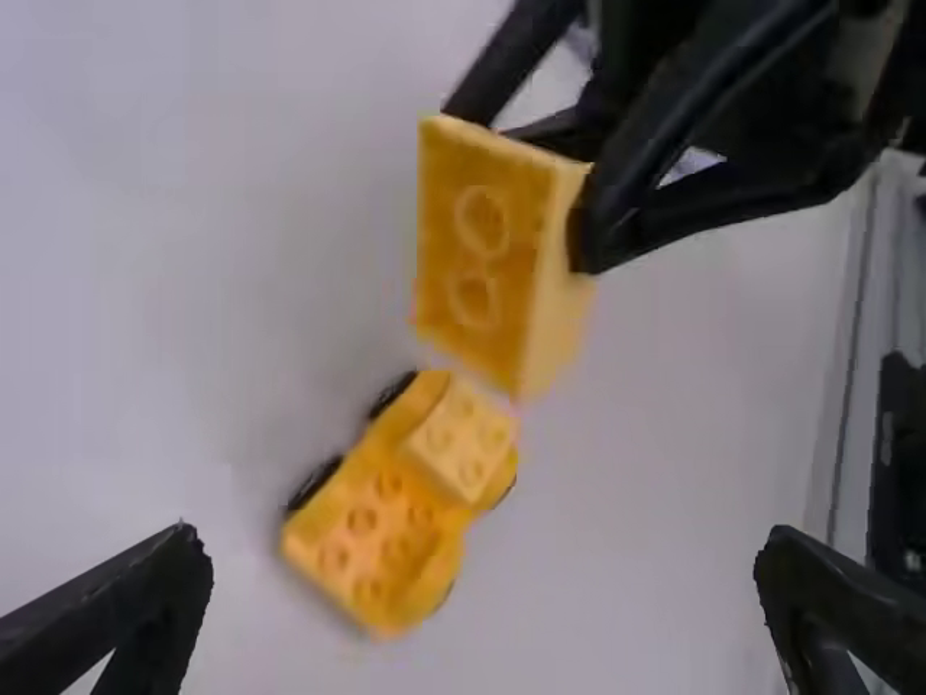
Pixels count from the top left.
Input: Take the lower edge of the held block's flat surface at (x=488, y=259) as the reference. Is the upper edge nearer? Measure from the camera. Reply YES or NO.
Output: YES
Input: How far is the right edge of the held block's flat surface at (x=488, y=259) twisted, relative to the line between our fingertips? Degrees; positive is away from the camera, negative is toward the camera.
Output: -38
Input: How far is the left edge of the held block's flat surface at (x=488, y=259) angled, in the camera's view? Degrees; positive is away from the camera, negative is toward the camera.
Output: 37
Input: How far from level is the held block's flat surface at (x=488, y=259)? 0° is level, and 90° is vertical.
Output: 82°.
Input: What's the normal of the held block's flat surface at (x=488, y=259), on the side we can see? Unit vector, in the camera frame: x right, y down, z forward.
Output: [-0.64, 0.26, -0.73]
